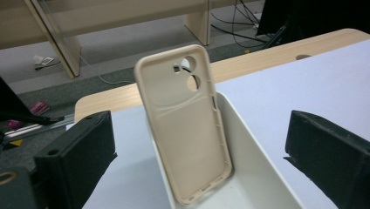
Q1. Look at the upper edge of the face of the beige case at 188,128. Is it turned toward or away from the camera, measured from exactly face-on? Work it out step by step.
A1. Normal (right, down, forward): x=0.48, y=0.15, z=-0.86
Result: Toward the camera.

